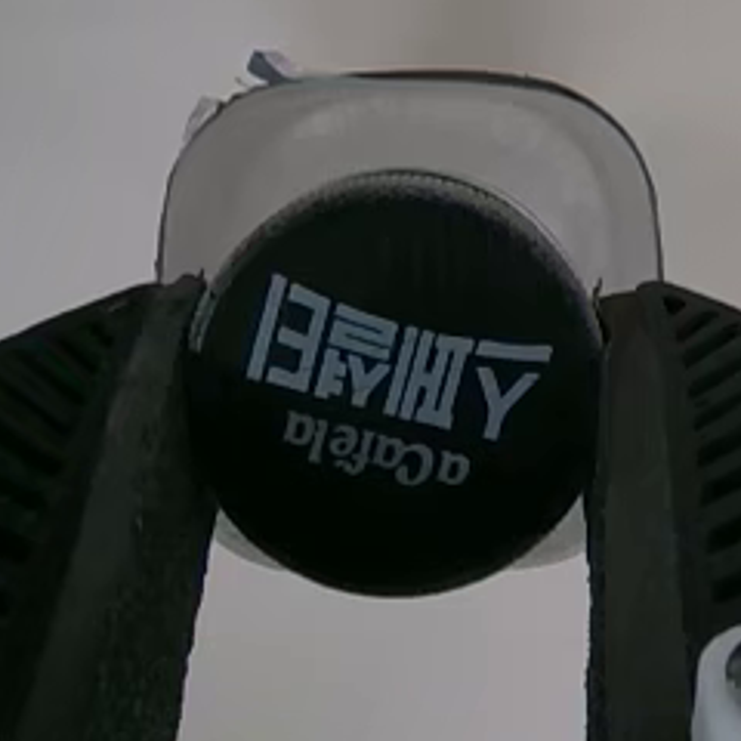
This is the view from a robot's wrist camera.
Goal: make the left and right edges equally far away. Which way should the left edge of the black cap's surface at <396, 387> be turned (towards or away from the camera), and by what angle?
Turn it 5 degrees towards the camera.
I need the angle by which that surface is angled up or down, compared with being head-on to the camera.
12 degrees down.
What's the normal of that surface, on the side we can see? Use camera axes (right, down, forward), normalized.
(-0.10, 0.19, -0.98)
